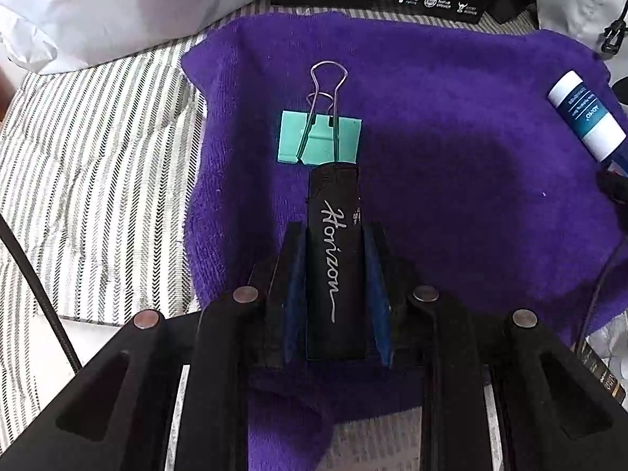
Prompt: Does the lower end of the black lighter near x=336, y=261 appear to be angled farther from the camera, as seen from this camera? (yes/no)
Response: No

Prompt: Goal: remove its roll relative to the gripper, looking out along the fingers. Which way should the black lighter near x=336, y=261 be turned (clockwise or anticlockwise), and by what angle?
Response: Turn it 1° clockwise

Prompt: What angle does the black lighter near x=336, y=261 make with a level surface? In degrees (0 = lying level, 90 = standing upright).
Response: 4°

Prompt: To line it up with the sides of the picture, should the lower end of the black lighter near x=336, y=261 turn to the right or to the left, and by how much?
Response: Turn it 1° left

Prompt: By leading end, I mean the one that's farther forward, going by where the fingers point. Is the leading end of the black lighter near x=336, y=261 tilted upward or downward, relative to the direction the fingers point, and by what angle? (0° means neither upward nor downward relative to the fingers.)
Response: 46° up

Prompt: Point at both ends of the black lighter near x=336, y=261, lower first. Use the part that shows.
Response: x=338, y=361 and x=334, y=161

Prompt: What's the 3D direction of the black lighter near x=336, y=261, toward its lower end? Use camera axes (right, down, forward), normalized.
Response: [0.00, 0.97, -0.24]

